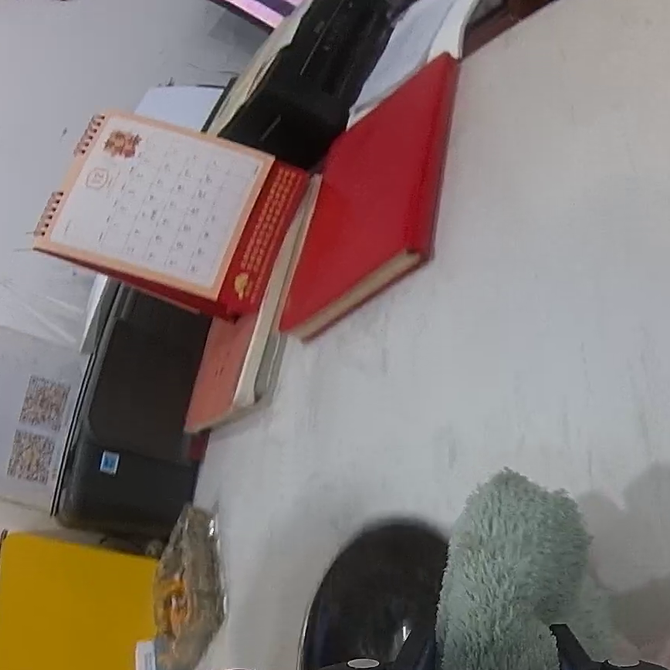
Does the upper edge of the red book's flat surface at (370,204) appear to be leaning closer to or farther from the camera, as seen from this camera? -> farther from the camera
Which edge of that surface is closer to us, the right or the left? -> the right edge
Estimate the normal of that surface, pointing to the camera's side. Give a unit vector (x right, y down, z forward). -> (-0.82, -0.37, -0.43)
